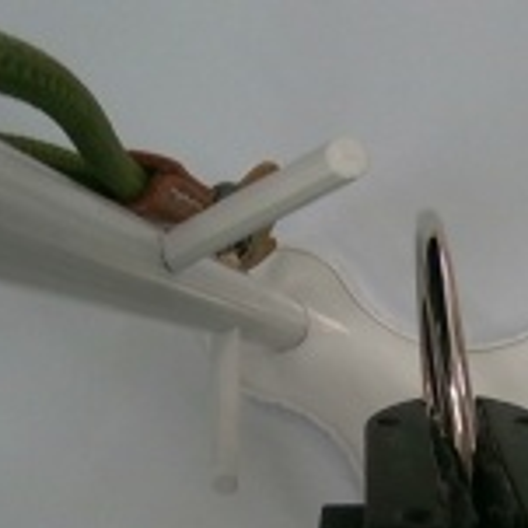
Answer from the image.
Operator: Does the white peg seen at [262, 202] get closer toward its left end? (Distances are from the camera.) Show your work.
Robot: Ends: left [162, 257]; right [363, 148]
Axis, right to left (right, down, forward): x=-0.65, y=0.30, z=0.70
Result: no
